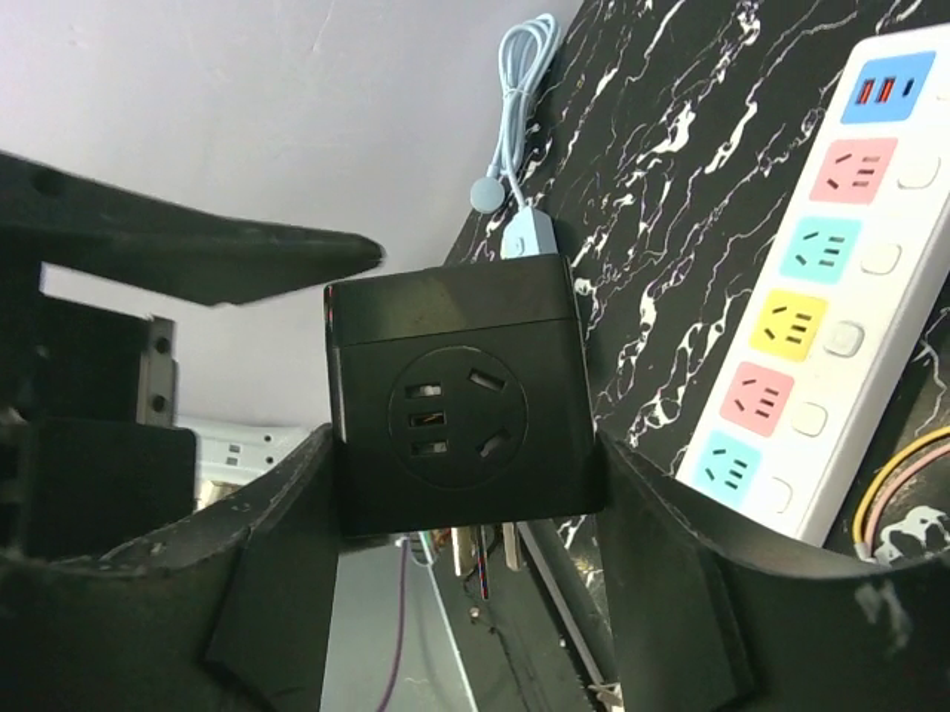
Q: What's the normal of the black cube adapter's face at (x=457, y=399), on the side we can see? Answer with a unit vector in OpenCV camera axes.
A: x=-0.08, y=-0.17, z=-0.98
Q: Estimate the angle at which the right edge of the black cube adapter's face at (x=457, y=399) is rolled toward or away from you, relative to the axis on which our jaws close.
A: 4° toward me
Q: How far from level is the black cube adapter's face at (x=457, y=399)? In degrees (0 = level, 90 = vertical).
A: 52°
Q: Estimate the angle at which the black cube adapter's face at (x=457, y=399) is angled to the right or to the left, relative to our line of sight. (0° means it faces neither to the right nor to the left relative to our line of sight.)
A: 6° to the left
